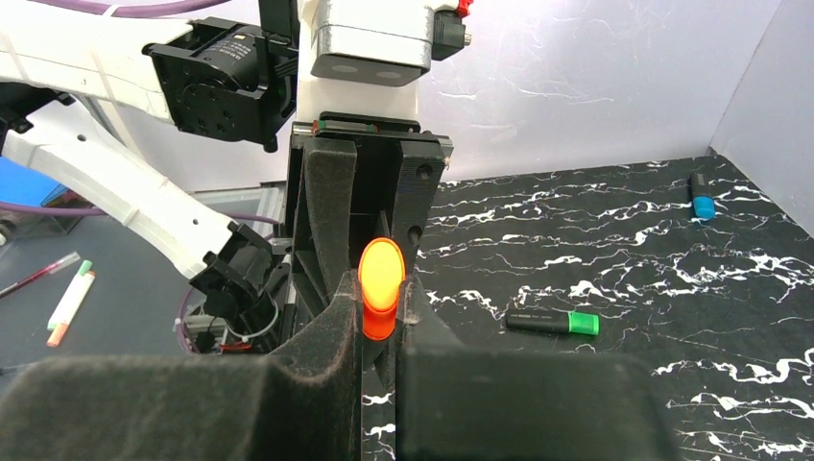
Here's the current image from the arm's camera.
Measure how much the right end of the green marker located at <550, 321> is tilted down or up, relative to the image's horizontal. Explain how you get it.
Ends: right <598, 325>; left <506, 318>
Result: Down by 4 deg.
